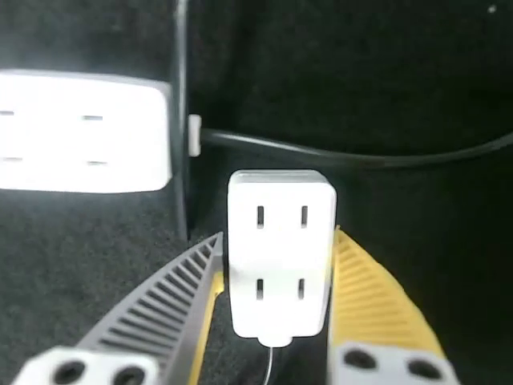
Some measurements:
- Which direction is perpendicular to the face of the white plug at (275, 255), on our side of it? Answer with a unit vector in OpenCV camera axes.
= [0.02, 0.30, -0.95]
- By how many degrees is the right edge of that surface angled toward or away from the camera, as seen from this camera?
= 4 deg away
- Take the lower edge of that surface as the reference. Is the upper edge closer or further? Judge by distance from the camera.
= closer
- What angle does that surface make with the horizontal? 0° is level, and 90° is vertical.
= 2 deg
